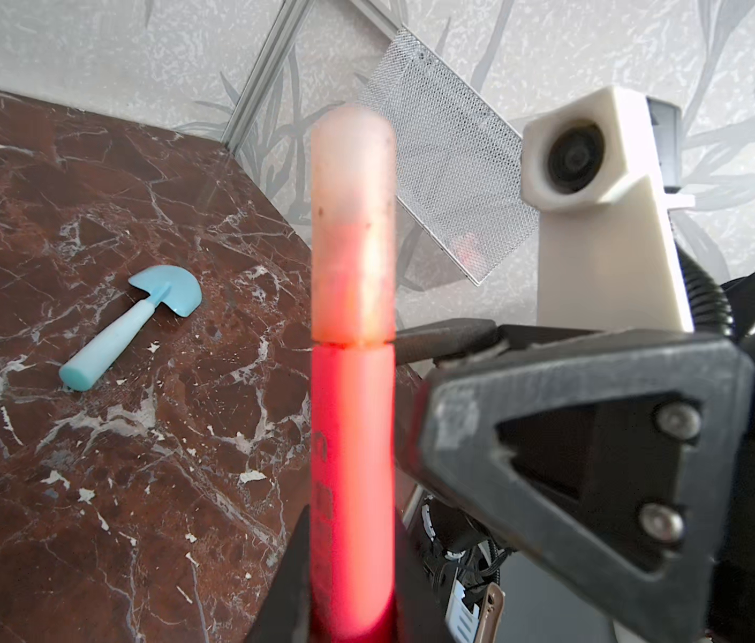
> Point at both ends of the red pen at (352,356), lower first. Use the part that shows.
(345,641) and (358,104)
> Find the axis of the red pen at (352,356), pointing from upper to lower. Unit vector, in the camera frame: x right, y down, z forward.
x=-0.03, y=1.00, z=0.00
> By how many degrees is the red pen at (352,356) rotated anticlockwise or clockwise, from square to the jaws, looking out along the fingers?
2° clockwise
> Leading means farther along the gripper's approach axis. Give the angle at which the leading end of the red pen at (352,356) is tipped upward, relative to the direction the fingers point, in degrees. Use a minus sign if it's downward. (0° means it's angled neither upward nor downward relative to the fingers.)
63
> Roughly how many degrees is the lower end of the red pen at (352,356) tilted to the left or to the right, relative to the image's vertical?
1° to the left
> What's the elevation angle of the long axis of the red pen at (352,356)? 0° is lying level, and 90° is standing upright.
41°
